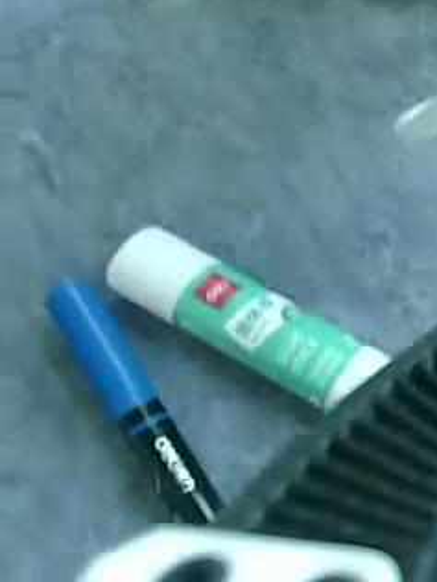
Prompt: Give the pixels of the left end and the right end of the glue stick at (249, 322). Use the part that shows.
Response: (119, 248) and (370, 391)

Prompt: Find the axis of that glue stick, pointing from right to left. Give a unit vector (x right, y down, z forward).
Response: [-0.77, -0.50, 0.40]

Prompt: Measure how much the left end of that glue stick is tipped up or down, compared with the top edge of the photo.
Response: Up by 30 deg

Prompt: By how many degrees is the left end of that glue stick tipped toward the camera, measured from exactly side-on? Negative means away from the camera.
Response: -21

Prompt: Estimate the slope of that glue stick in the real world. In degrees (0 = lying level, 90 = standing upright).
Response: 1 deg

